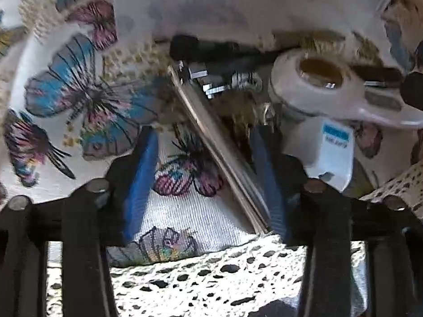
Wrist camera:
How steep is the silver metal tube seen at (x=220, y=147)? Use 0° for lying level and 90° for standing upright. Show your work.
Ends: lower (x=271, y=230); upper (x=172, y=62)
Axis, upper to lower (right, down, forward): (0.47, 0.85, -0.24)
Up: (0.17, -0.39, -0.90)
Result: 2 degrees
